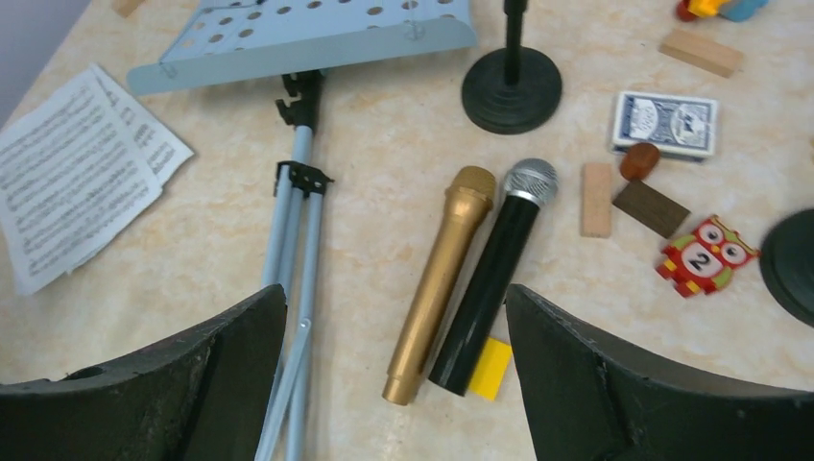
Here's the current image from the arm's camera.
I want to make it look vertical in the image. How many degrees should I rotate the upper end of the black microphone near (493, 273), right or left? Turn it left by 23°.
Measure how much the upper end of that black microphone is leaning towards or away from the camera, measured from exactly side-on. Away from the camera by 12°.
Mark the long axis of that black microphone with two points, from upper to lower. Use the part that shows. (540, 159) and (445, 388)
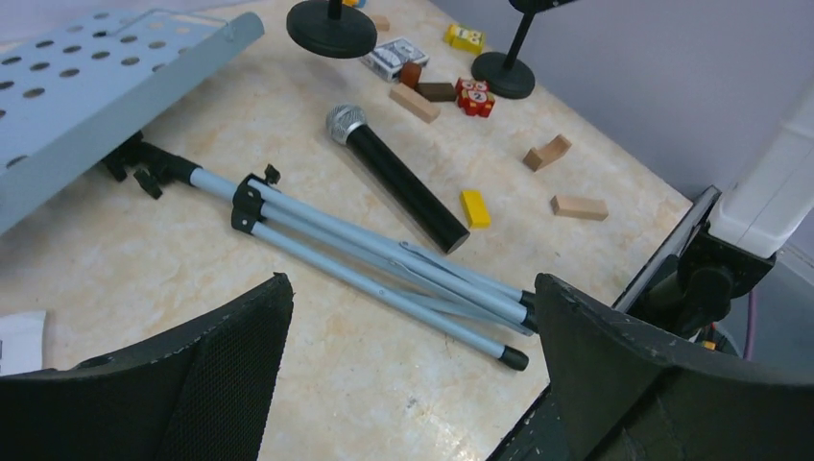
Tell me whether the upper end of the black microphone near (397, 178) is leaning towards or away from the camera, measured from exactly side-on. Away from the camera.
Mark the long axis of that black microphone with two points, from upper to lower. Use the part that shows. (333, 109) and (459, 245)
